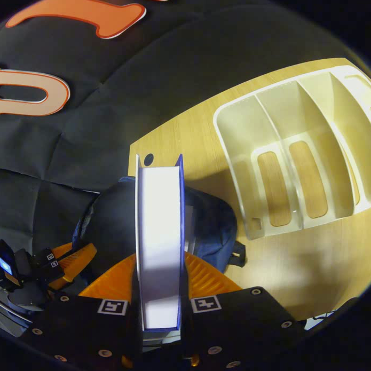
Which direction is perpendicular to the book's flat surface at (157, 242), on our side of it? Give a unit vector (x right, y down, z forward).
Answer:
x=0.19, y=-0.15, z=-0.97
